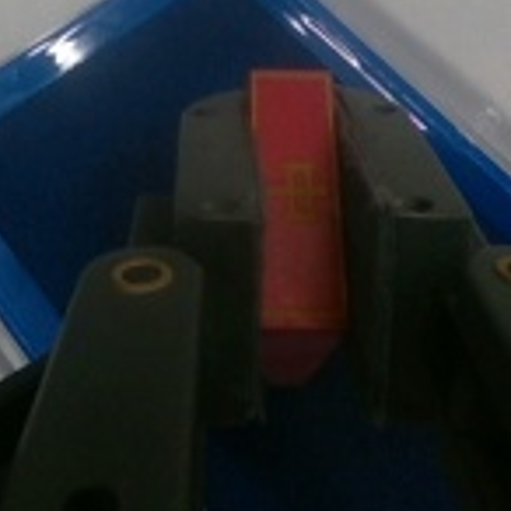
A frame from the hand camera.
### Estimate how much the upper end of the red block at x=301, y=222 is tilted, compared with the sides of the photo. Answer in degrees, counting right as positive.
-2

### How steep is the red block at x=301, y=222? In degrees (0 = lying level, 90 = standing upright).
4 deg

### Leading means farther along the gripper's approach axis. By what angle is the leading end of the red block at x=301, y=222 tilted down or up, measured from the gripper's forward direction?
41 deg up

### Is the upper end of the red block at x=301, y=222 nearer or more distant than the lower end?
More distant

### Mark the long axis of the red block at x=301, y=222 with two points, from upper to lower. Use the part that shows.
x=297, y=70 and x=305, y=383

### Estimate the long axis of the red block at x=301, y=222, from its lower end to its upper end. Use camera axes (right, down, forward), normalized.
x=0.01, y=-0.93, z=0.36

